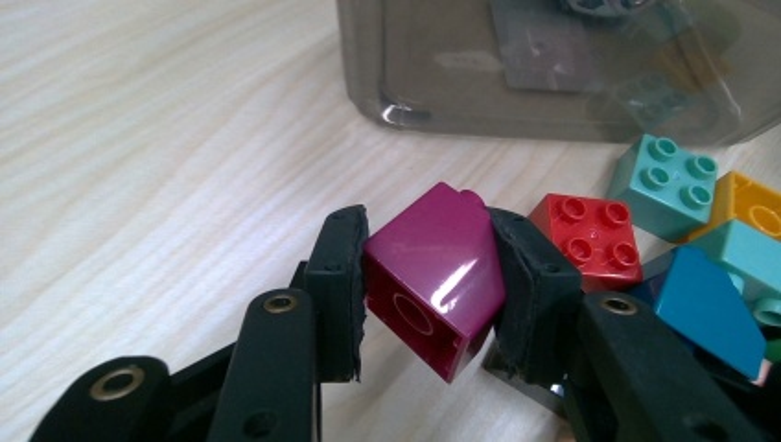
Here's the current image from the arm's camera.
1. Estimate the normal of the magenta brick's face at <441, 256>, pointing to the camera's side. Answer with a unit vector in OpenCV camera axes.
(0.06, -0.65, -0.76)
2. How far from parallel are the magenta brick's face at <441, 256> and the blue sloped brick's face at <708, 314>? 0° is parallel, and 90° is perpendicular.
13°
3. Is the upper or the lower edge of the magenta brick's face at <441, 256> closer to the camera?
lower
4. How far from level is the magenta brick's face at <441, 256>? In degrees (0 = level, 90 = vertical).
14°
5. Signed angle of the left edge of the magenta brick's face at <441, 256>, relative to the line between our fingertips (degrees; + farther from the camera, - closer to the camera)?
-3
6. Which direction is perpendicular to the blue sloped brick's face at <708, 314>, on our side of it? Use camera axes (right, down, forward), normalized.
(0.08, -0.46, -0.89)
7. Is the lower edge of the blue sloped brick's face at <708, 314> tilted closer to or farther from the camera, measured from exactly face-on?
closer
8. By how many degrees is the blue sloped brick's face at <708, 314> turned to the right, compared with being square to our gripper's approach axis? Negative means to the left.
6
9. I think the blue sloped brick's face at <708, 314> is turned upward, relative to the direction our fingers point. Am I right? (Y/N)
Y
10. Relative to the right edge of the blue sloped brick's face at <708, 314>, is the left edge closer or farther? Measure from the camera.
closer
